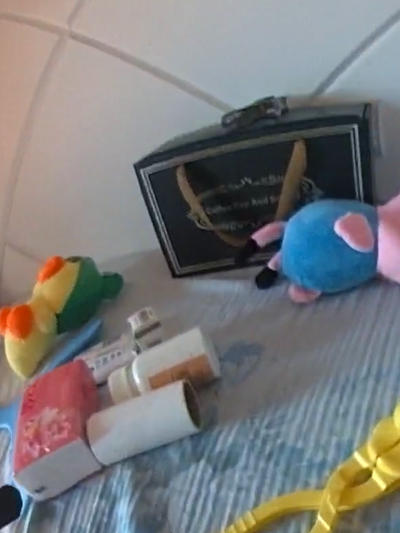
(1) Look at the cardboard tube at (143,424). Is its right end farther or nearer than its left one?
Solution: nearer
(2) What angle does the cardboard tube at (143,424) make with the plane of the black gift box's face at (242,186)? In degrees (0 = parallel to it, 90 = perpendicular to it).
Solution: 20°
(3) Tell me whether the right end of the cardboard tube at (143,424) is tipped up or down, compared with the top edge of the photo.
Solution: up
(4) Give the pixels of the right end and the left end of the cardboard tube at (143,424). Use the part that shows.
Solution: (198,401) and (90,448)
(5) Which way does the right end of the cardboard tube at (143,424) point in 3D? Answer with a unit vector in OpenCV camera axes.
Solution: [0.93, -0.33, -0.16]
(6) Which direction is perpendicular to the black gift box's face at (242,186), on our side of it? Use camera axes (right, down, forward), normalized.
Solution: [-0.31, 0.53, -0.79]
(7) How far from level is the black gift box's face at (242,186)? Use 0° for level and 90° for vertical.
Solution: 90°
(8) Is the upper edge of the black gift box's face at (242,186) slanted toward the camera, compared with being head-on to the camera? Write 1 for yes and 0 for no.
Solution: 1
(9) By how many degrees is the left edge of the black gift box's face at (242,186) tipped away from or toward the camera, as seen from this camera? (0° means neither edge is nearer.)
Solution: 16° away from the camera
